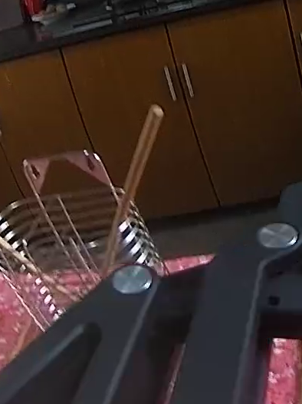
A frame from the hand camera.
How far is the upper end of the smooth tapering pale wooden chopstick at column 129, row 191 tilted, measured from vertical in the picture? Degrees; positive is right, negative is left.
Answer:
19
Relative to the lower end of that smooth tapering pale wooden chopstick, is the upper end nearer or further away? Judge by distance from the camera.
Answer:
Nearer
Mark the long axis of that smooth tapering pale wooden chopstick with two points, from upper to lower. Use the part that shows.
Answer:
column 159, row 106 and column 102, row 276
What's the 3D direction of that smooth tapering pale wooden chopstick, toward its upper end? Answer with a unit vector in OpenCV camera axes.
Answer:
x=0.29, y=-0.69, z=-0.66
